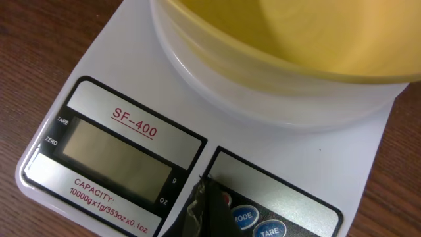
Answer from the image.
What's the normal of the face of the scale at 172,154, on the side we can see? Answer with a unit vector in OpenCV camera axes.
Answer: (0.03, -0.10, -0.99)
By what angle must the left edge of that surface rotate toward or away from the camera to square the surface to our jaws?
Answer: Turn it away from the camera by 2°.
